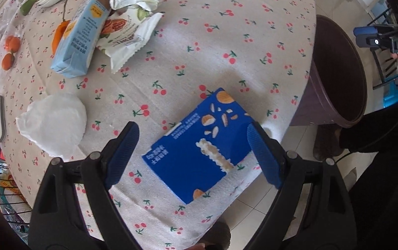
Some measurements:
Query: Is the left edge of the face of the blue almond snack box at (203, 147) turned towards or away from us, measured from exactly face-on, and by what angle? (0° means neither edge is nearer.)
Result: 4° towards
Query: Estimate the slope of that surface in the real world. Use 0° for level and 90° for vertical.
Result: 1°
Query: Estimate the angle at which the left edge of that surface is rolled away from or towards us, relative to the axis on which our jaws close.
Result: 1° away
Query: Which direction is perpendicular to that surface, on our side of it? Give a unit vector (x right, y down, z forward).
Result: [0.04, -0.10, -0.99]
